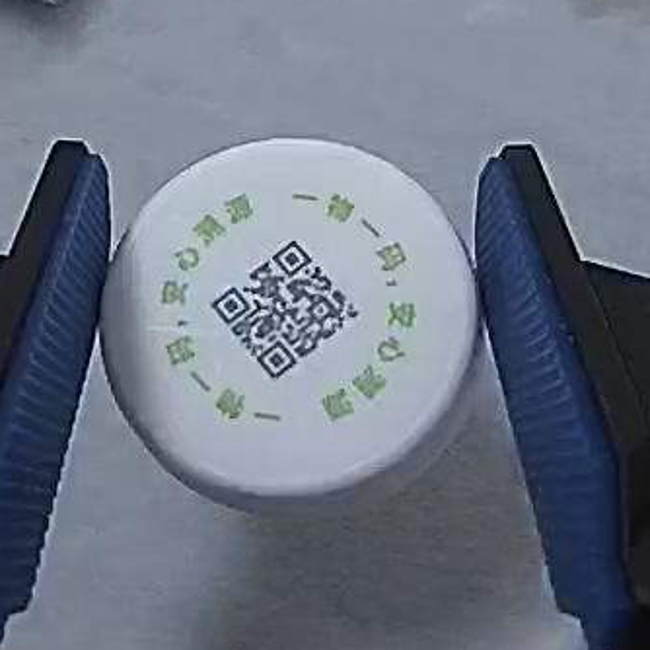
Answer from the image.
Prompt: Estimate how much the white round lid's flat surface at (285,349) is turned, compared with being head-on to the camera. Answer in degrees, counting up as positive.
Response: 6

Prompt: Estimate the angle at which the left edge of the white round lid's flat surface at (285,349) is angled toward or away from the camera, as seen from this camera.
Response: 15 degrees away

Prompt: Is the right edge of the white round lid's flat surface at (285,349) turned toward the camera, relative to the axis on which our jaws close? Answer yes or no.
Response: Yes

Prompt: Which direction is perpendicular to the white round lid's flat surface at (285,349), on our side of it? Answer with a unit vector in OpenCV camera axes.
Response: (-0.23, -0.13, -0.97)

